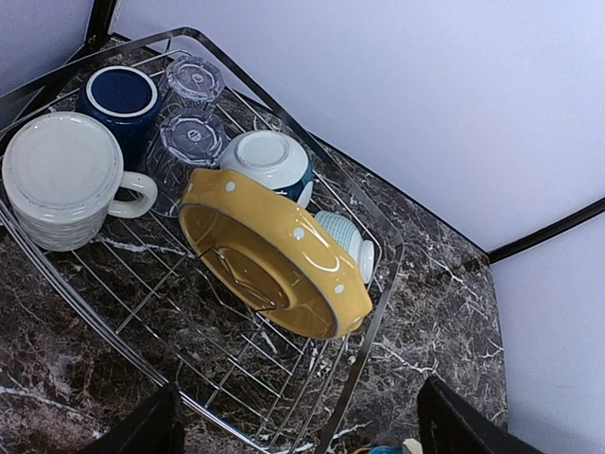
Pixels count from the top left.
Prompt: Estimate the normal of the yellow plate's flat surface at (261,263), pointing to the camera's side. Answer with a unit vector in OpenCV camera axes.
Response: x=-0.51, y=0.65, z=-0.56

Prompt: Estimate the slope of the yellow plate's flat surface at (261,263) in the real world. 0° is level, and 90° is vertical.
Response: 80 degrees

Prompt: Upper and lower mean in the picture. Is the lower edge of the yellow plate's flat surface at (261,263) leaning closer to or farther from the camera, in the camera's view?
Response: farther from the camera

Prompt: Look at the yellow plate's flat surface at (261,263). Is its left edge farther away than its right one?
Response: yes

